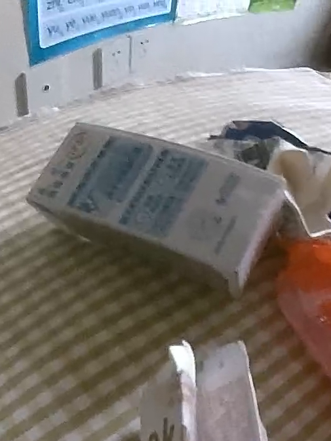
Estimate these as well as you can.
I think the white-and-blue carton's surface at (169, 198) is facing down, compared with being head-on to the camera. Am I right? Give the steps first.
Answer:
Normal (right, down, forward): (-0.20, -0.41, -0.89)
Result: No.
